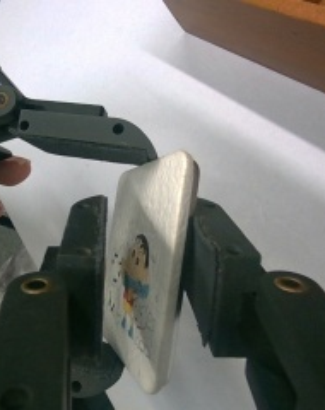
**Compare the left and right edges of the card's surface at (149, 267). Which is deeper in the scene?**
Left

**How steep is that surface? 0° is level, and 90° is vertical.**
32 deg

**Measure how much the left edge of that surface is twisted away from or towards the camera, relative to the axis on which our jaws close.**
Away by 68 deg

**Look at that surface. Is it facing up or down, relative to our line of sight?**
Up

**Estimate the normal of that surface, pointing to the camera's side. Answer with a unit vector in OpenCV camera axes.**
(-0.87, -0.16, -0.46)

